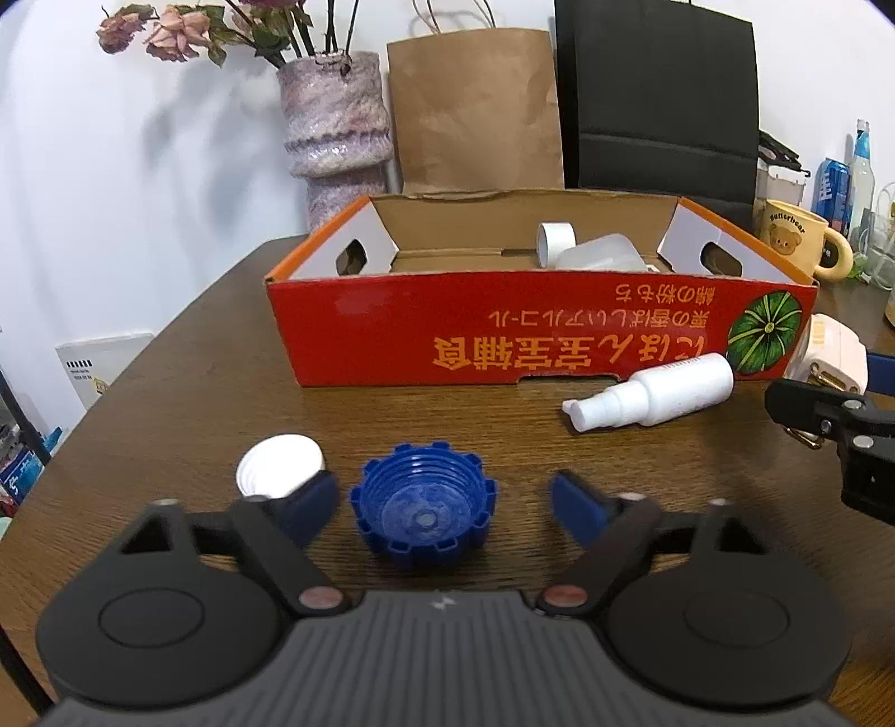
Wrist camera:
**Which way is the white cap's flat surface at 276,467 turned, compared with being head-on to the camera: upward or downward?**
Up

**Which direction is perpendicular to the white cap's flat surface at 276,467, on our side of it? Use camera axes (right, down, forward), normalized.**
x=-0.06, y=-0.83, z=-0.56

